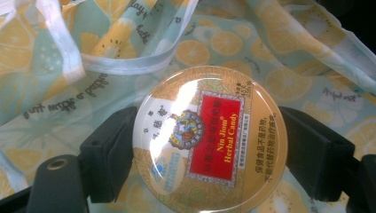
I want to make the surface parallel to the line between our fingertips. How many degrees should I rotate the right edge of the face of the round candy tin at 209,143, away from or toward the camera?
0°

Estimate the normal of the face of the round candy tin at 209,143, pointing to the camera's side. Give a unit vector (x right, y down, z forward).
x=0.00, y=-0.31, z=-0.95

